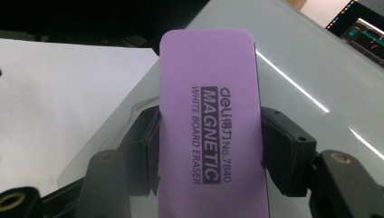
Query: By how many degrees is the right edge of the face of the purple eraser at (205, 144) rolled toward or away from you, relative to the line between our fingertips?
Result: 3° toward
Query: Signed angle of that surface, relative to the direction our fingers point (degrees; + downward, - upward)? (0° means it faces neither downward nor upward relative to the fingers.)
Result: -27
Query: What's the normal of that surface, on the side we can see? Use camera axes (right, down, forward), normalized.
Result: (-0.05, -0.18, -0.98)
